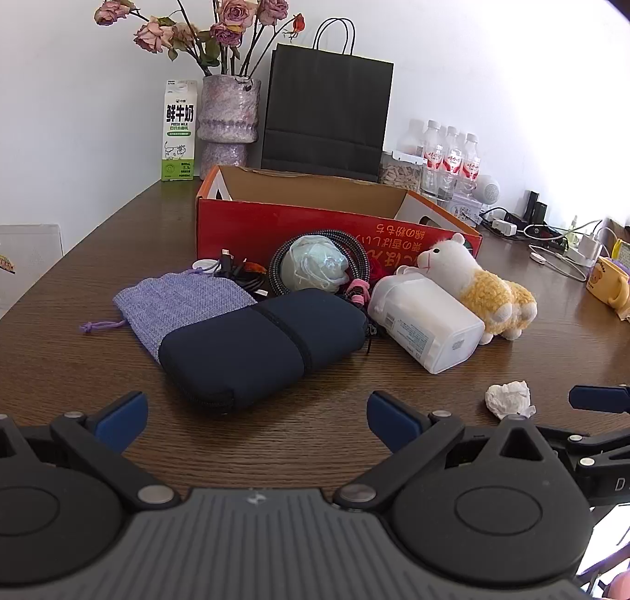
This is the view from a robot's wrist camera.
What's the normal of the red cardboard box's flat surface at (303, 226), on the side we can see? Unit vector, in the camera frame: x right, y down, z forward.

(0.17, 0.55, -0.82)

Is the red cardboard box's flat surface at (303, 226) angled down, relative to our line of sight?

yep

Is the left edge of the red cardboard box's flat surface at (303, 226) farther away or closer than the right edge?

closer

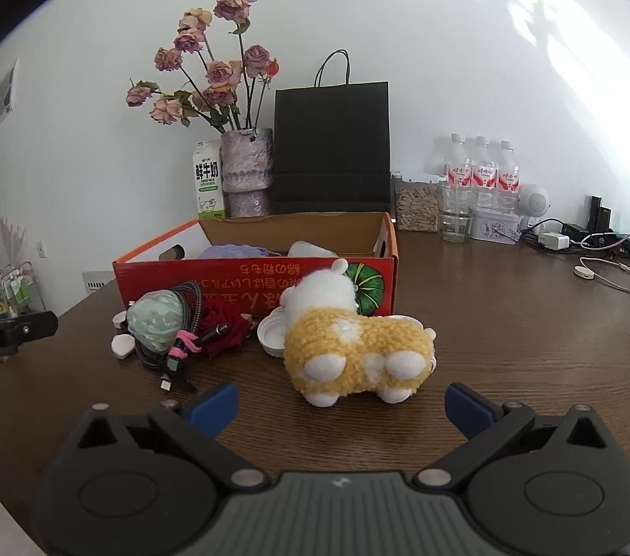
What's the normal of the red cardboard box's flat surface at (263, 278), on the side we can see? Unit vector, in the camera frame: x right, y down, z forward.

(-0.16, 0.40, -0.90)

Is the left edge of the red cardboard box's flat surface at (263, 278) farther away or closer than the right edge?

farther away

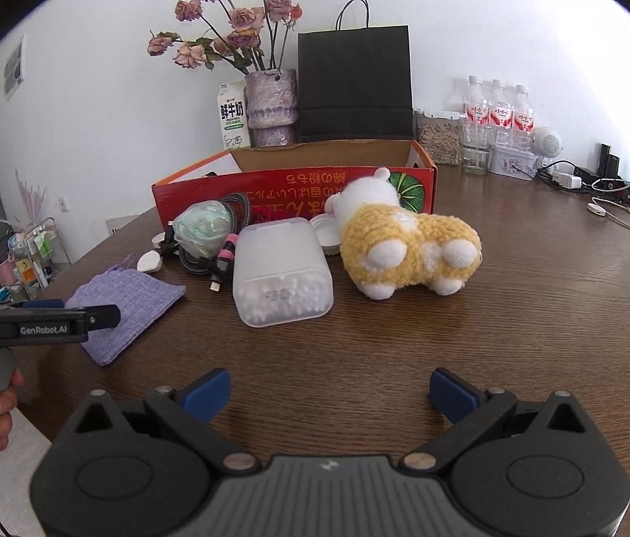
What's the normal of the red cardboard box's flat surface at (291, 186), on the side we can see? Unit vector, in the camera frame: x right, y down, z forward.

(-0.19, 0.55, -0.81)

